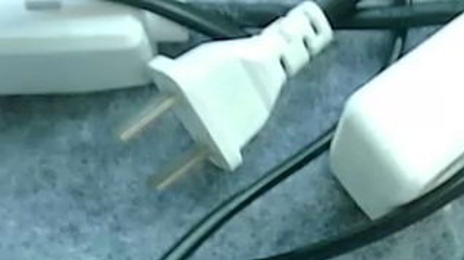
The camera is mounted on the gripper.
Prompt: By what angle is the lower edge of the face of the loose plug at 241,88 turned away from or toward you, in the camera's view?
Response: Toward me by 6°.

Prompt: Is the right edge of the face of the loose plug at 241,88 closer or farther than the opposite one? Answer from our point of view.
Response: Farther.

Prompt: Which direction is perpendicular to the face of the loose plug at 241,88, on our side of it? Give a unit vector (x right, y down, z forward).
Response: (0.40, -0.05, -0.92)

